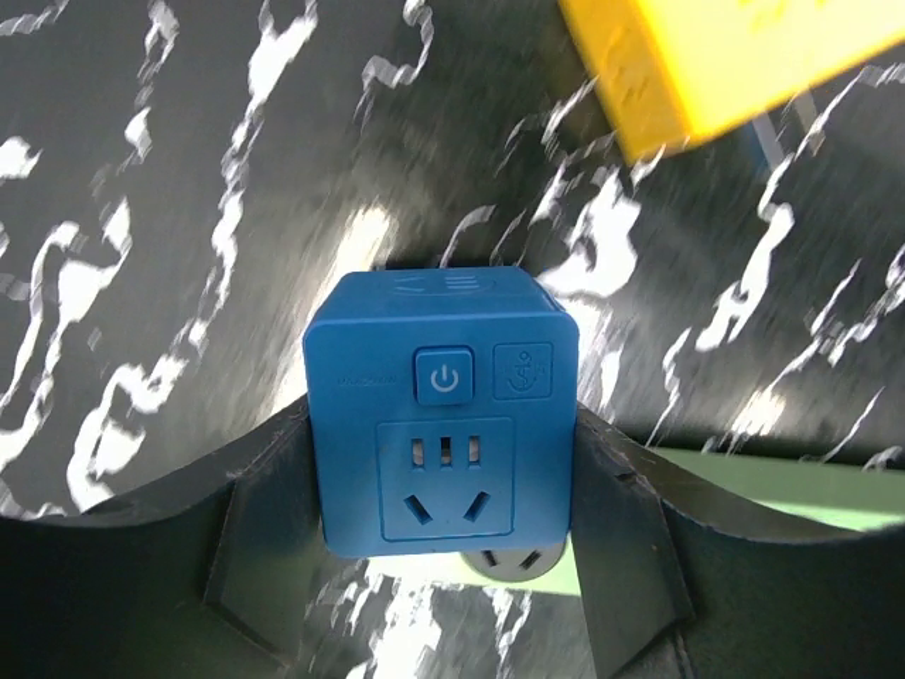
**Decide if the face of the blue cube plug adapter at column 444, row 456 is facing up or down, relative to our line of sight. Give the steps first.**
Normal (right, down, forward): [0.05, 0.22, -0.98]
Result: down

